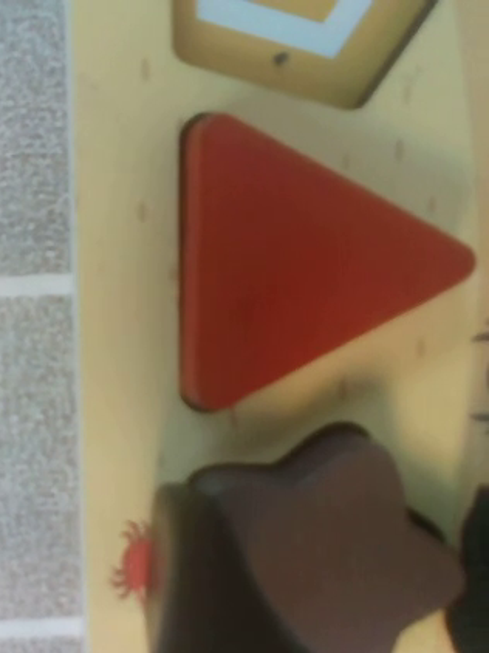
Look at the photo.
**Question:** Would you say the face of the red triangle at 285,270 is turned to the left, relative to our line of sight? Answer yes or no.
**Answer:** No

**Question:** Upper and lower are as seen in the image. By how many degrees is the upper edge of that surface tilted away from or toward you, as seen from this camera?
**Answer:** Toward by 3°

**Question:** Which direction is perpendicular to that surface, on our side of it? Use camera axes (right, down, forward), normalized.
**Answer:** (0.28, 0.10, -0.95)

